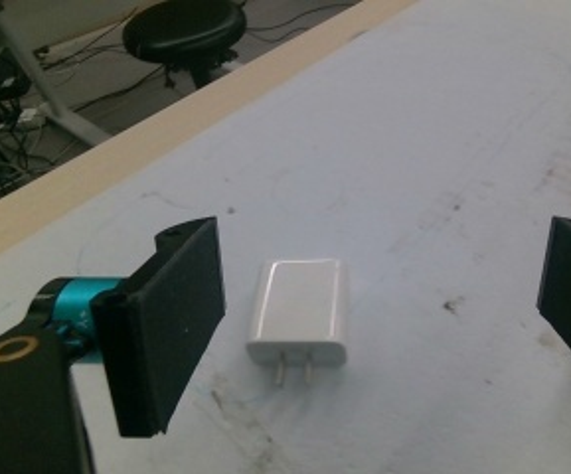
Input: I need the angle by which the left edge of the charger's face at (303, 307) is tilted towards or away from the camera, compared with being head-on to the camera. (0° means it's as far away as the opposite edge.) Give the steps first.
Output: Normal (right, down, forward): x=-0.18, y=-0.66, z=-0.73
Result: 10 degrees away
